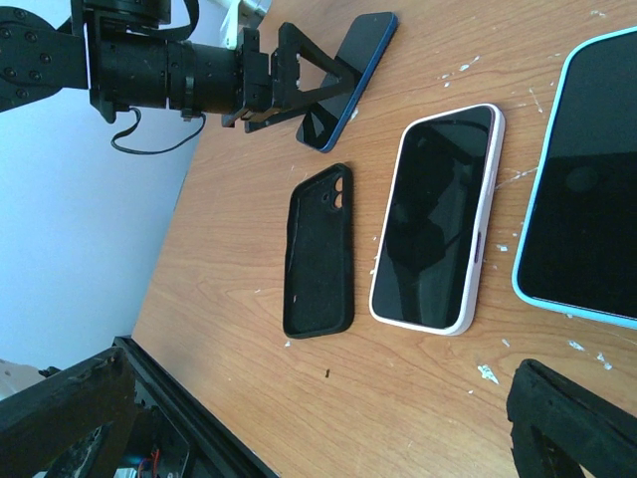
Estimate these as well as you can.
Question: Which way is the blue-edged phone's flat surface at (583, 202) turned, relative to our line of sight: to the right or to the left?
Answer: Left.

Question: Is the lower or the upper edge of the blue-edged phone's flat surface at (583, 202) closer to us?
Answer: Lower.

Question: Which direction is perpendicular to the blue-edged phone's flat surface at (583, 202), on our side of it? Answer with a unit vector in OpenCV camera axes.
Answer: (-0.74, -0.29, -0.60)

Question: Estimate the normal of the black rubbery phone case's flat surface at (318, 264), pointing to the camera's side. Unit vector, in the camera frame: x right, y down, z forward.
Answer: (-0.75, -0.29, -0.60)

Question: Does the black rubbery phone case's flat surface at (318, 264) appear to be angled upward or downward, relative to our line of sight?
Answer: Up.

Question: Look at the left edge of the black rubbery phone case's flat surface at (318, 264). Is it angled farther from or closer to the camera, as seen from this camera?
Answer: Farther.

